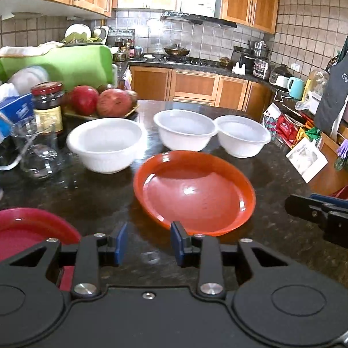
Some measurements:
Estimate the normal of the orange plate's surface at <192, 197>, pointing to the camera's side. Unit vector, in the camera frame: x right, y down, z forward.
(0.14, -0.77, -0.62)
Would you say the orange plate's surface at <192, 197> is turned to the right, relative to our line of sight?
Yes.
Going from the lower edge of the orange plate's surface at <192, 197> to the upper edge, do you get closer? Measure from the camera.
No.
